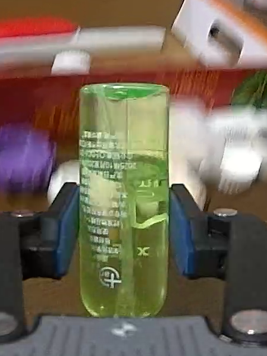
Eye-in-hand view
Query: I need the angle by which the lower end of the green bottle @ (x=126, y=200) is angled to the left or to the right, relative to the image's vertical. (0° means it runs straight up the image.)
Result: Left by 2 deg.
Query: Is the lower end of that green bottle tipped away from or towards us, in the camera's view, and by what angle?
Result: Away by 10 deg.
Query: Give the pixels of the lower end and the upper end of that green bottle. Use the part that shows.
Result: (x=121, y=316) and (x=130, y=83)
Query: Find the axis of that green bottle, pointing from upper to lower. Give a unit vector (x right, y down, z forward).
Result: [-0.04, 0.99, 0.11]
